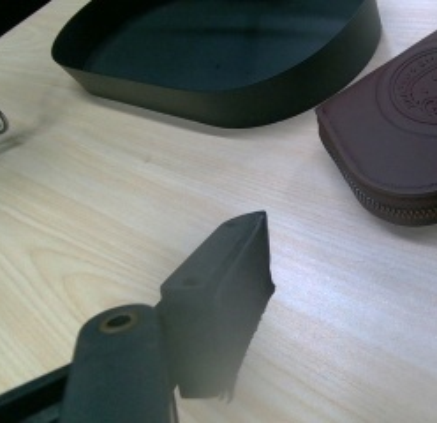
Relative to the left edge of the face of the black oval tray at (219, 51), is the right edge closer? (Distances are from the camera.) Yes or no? yes
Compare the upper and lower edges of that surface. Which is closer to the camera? lower
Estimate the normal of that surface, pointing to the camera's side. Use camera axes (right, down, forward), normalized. x=-0.53, y=-0.53, z=-0.66
